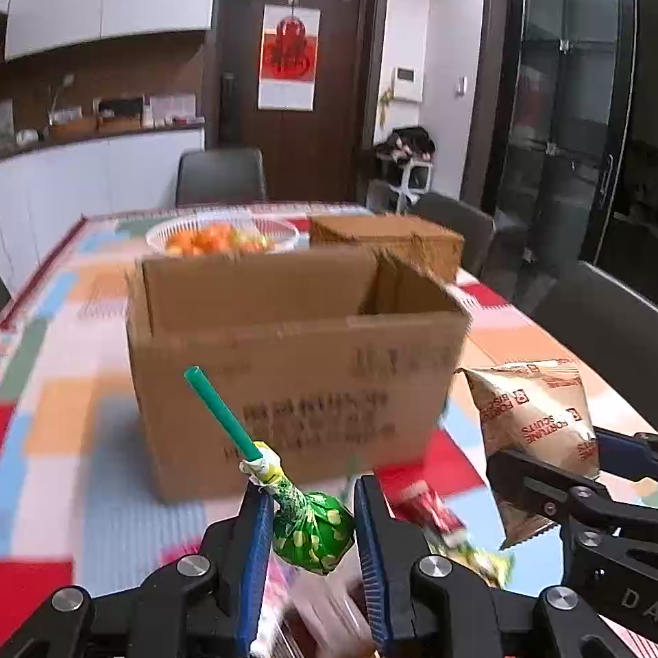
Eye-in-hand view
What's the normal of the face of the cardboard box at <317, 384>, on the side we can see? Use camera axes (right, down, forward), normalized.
[0.31, 0.50, -0.81]

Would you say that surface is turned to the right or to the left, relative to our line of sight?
right

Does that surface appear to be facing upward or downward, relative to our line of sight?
down

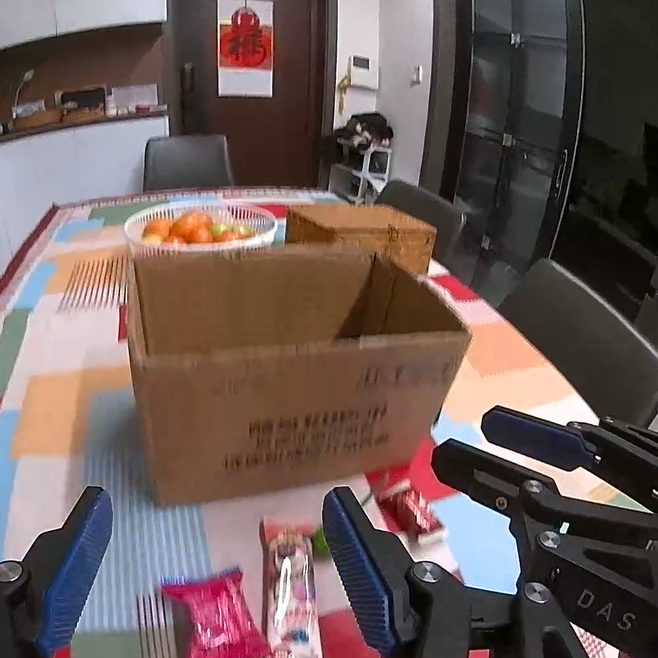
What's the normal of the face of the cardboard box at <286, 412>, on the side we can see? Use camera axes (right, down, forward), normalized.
[0.37, 0.56, -0.74]

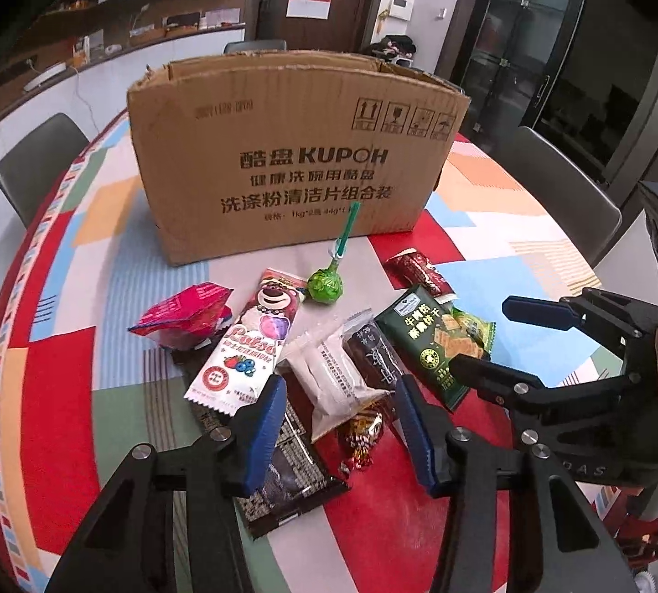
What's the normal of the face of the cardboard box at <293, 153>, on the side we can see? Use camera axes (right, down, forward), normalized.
[0.29, 0.81, -0.50]

